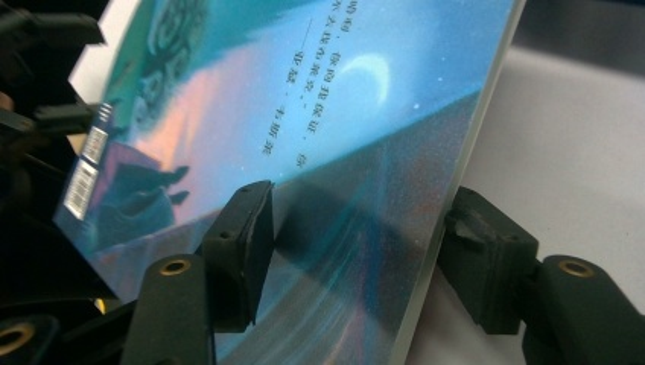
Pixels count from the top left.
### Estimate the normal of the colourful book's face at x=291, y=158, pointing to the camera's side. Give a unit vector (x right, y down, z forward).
(-0.50, -0.12, -0.86)

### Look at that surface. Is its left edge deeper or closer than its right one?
deeper

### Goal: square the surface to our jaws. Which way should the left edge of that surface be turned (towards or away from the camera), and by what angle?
turn it towards the camera by 31 deg

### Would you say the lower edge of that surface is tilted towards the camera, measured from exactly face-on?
yes

